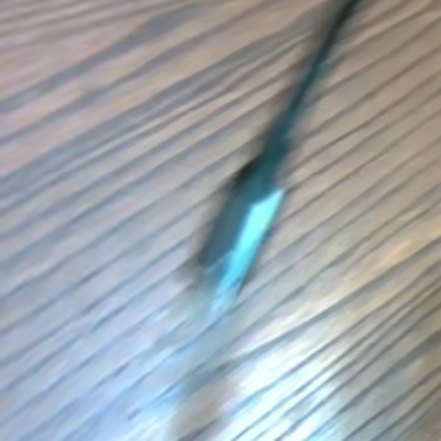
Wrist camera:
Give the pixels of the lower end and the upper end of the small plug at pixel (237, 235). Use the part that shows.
(206, 309) and (267, 164)

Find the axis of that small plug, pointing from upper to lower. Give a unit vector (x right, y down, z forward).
[-0.32, 0.83, -0.45]

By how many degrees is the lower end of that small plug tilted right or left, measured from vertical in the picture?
23° left.

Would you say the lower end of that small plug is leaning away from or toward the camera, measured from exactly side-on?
Toward.

